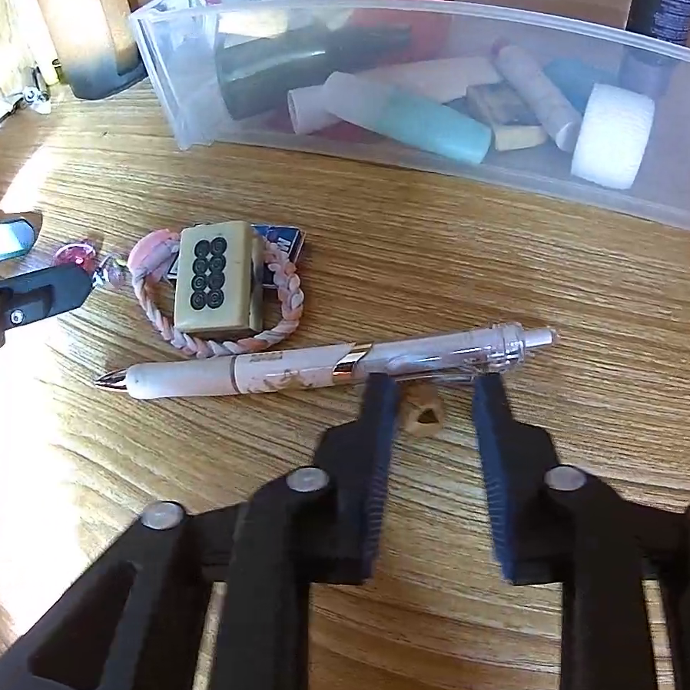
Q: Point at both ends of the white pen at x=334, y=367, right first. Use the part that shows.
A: x=556, y=338 and x=113, y=383
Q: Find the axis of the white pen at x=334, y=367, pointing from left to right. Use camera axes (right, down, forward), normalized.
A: [0.98, -0.11, -0.14]
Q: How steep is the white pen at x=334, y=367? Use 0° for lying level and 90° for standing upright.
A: 0°
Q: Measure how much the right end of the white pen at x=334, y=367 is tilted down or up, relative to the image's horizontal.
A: up by 6°
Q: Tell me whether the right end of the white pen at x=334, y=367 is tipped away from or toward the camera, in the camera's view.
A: toward
